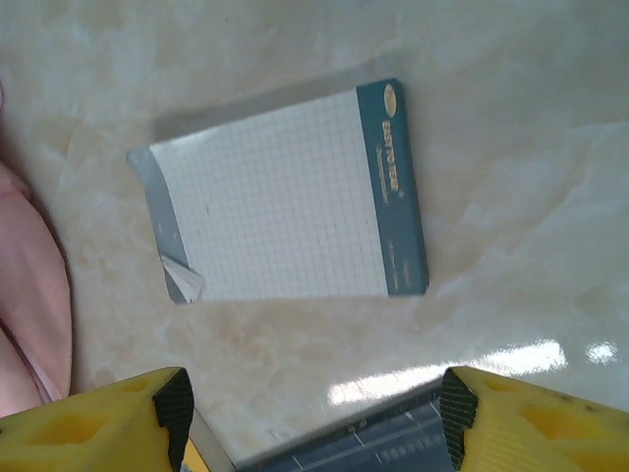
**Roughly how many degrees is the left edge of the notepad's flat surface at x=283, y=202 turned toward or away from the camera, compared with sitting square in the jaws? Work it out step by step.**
Normal (right, down, forward): [-0.37, 0.29, -0.88]
Line between the fingertips: [1.00, 0.00, 0.00]
Result: away by 22°

